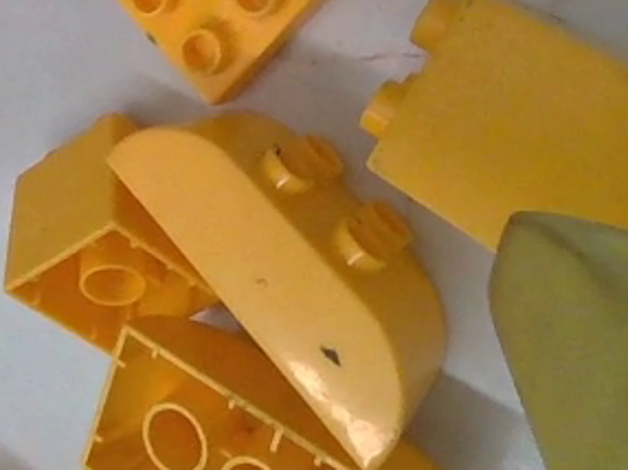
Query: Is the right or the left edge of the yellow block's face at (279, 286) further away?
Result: The left edge
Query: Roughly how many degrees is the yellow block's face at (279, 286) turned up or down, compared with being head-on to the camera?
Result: Down by 16°
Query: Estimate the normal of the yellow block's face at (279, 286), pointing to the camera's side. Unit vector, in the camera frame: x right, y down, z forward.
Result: [-0.32, 0.22, -0.92]
